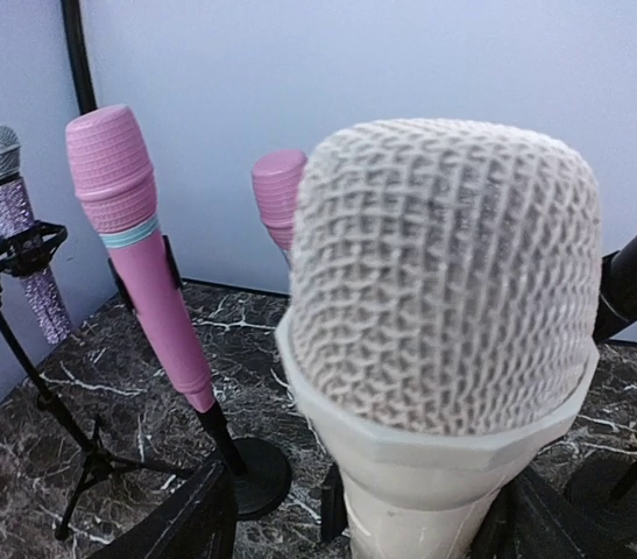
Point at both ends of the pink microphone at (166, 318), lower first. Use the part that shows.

(276, 507) and (89, 112)

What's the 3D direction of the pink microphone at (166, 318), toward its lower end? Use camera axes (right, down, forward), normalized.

[0.04, 0.72, 0.70]

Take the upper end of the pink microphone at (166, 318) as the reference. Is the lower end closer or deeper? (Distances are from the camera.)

deeper

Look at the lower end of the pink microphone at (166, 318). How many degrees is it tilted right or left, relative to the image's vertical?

right by 25°

